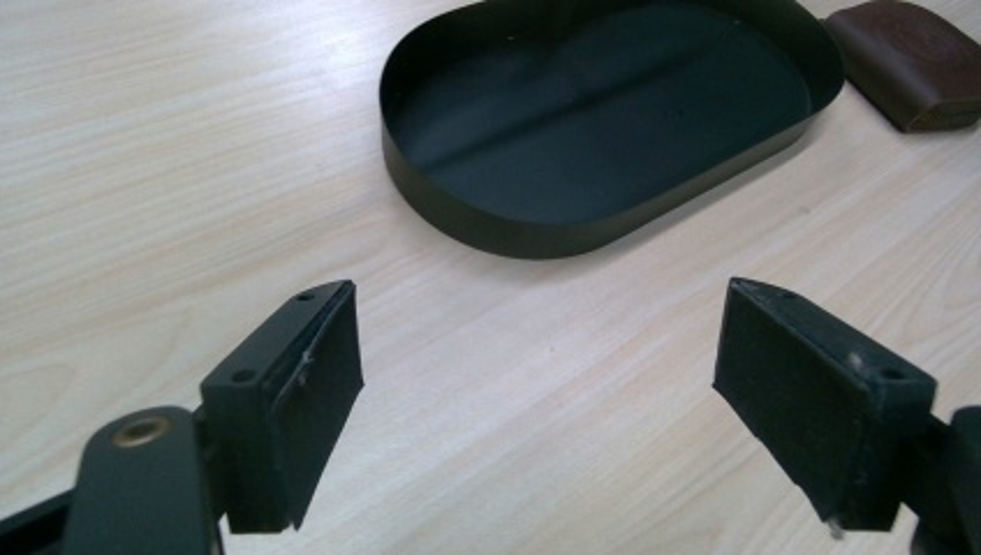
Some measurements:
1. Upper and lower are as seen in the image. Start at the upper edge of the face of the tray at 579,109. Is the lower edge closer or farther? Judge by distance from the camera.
Closer.
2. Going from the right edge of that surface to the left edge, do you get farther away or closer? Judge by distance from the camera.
Closer.
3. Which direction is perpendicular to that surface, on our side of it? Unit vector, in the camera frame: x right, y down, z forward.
(0.13, -0.47, -0.87)
